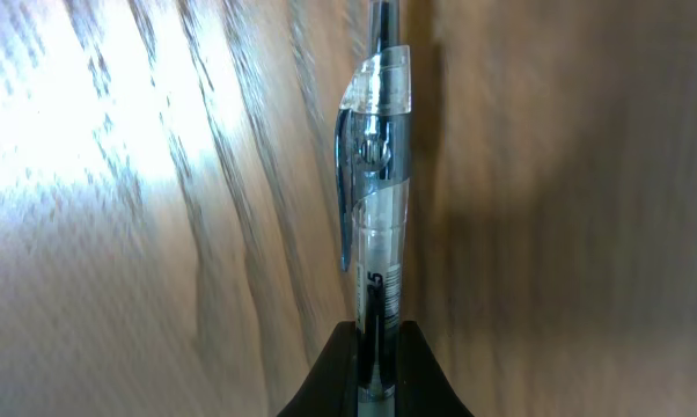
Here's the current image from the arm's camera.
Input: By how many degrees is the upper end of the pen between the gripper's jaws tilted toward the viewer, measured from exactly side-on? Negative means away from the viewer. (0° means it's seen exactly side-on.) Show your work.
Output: Ends: upper (x=377, y=0); lower (x=375, y=412)
Axis, lower to upper (right, down, forward): x=-0.01, y=-0.98, z=-0.19
Result: 14
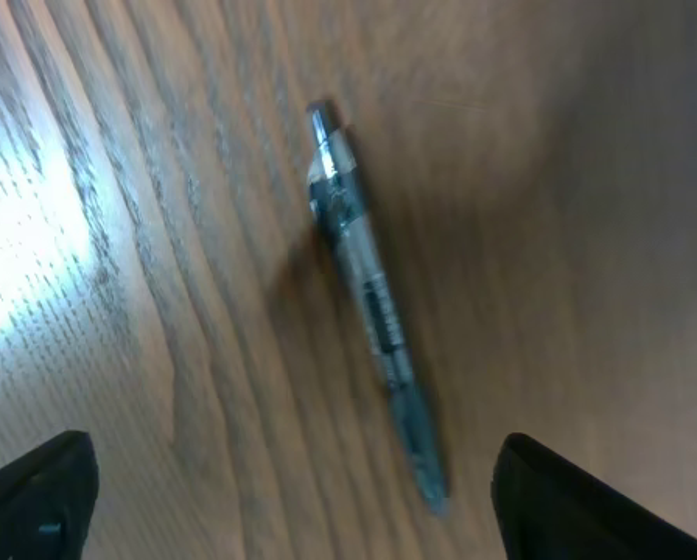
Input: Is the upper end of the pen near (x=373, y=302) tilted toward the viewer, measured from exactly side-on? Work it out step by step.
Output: Ends: upper (x=307, y=105); lower (x=443, y=513)
Axis, lower to upper (right, down, forward): x=-0.31, y=-0.90, z=-0.30
Result: Yes.
